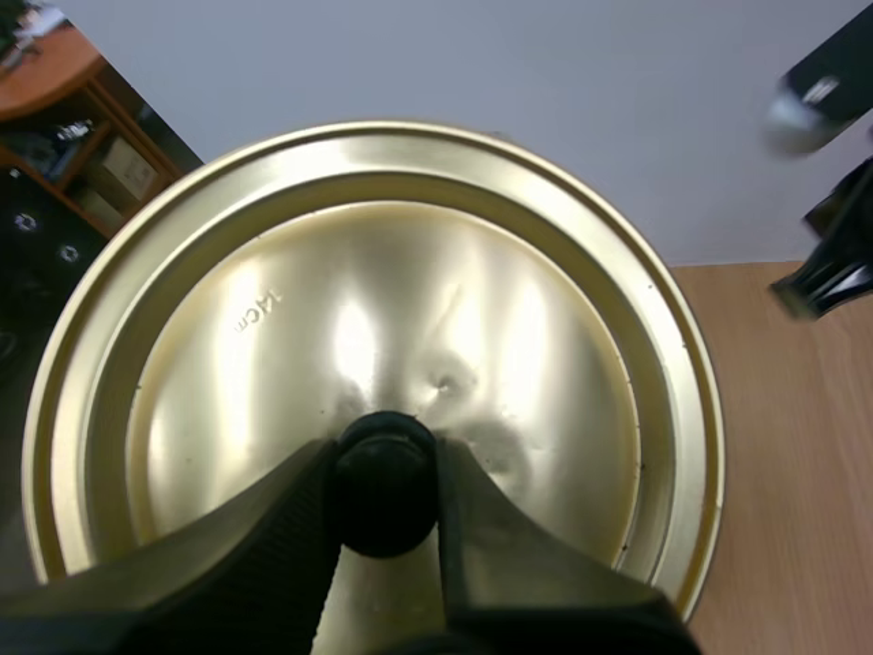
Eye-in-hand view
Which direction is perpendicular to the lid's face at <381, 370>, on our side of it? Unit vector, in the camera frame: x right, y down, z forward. x=0.02, y=-0.07, z=-1.00
